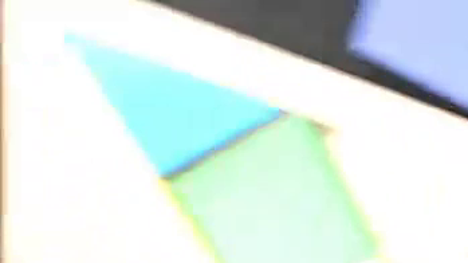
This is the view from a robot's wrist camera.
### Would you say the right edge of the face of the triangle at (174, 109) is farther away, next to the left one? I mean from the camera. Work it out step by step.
Normal (right, down, forward): [-0.30, 0.14, -0.94]
Result: no

